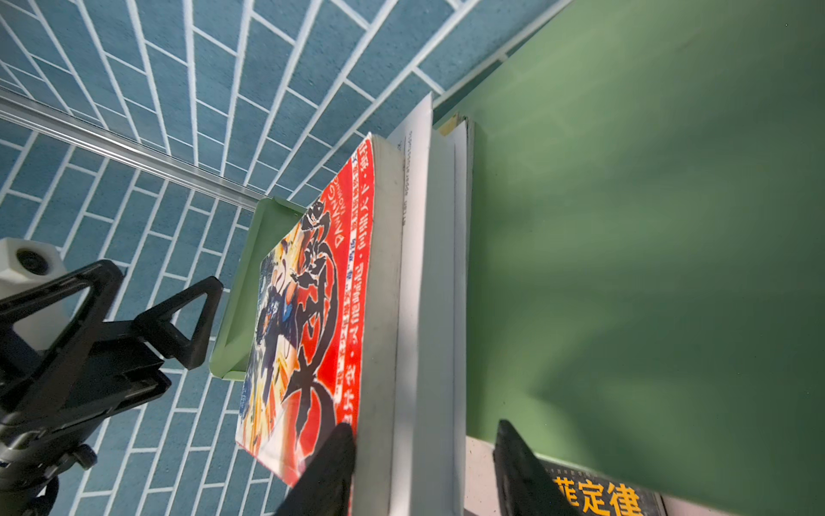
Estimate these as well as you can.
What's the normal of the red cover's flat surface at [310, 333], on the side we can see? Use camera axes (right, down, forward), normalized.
x=-0.77, y=-0.24, z=-0.59
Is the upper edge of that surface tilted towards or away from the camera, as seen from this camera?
away
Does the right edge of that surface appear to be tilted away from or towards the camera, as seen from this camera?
towards
